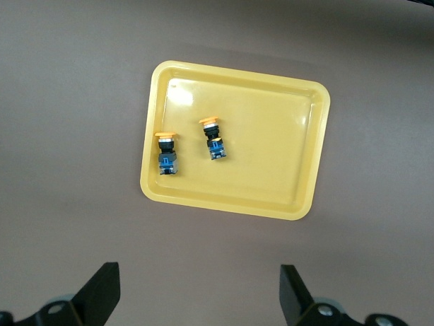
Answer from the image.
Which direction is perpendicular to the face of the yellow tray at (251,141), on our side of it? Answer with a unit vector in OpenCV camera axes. [-0.02, 0.08, -1.00]
